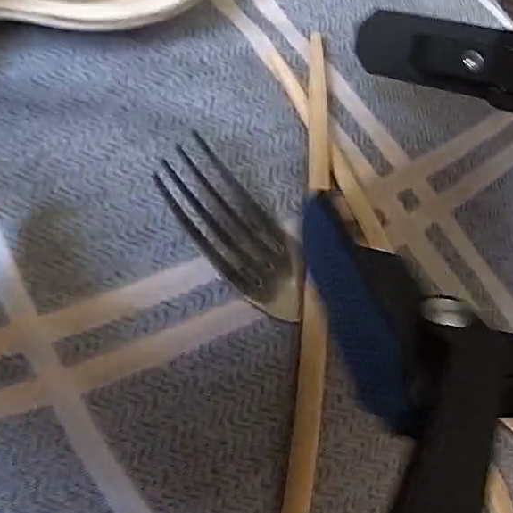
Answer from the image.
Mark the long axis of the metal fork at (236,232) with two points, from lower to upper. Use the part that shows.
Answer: (302,317) and (170,147)
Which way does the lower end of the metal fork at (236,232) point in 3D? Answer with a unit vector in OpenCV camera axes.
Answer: [0.61, 0.79, -0.10]
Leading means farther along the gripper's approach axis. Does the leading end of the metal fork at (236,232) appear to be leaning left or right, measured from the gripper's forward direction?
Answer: Left
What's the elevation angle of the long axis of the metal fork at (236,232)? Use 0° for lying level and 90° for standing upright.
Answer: 0°
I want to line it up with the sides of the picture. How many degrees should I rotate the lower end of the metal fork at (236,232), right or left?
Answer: Turn it 38° left
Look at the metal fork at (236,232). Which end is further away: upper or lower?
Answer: Upper
